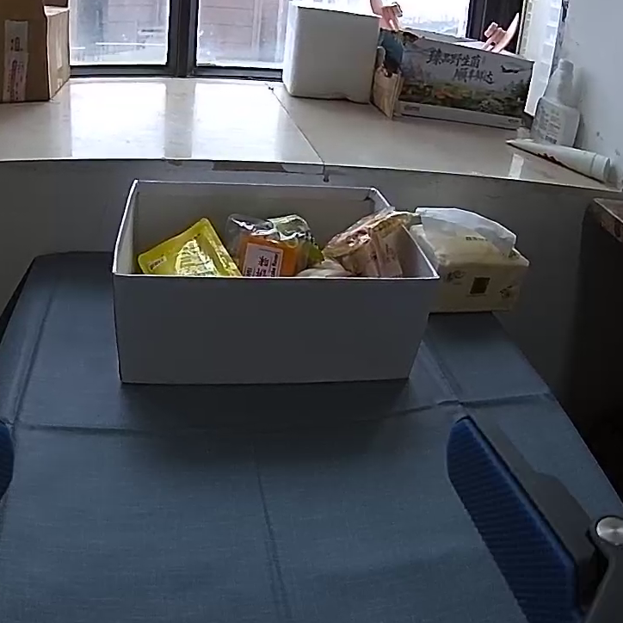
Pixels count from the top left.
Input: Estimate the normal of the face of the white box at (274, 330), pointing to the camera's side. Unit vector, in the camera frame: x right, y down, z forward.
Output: (0.20, 0.60, -0.78)
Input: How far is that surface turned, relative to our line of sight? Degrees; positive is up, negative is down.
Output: -39
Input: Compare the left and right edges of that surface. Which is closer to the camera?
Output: the left edge
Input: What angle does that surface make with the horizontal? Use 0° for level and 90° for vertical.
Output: 89 degrees
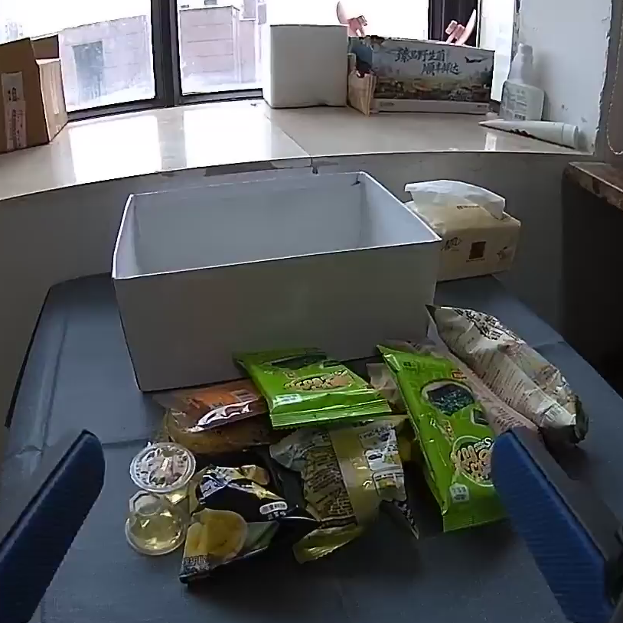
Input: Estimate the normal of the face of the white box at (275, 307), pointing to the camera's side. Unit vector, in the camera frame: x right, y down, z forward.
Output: (0.27, 0.55, -0.79)
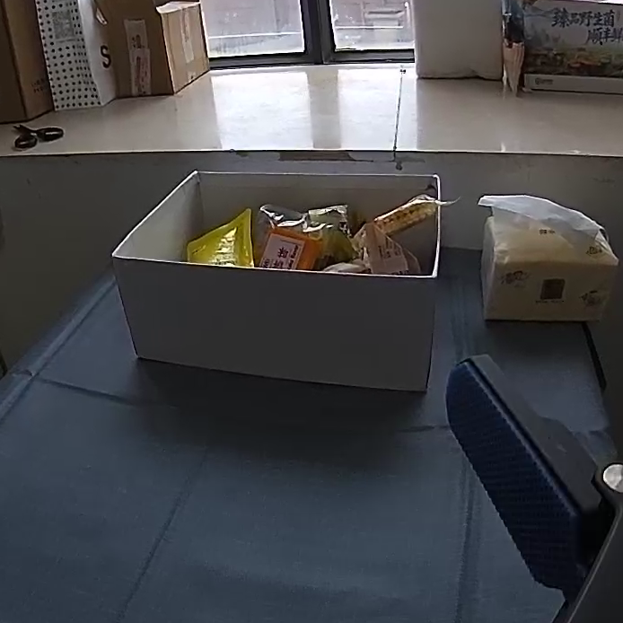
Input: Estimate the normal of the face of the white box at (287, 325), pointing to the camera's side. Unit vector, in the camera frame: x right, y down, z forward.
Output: (-0.20, 0.59, -0.78)
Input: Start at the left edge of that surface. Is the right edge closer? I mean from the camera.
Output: yes
